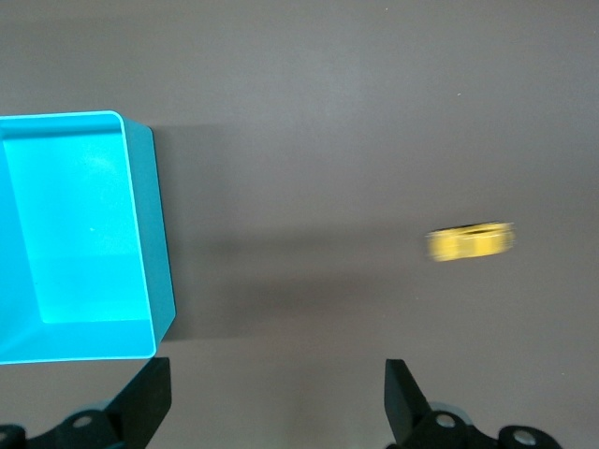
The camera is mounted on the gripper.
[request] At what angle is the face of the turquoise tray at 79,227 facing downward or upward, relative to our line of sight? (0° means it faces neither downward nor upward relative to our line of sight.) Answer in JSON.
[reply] {"direction": "down", "degrees": 12}
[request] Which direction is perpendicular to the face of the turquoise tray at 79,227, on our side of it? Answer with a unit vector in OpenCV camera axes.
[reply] [-0.02, 0.17, -0.99]
